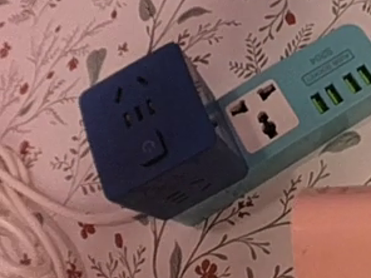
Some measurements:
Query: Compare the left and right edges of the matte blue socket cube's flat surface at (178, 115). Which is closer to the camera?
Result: right
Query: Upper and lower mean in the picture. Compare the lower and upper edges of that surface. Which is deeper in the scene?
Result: upper
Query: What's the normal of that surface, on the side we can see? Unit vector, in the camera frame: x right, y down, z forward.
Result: [-0.36, -0.30, -0.89]
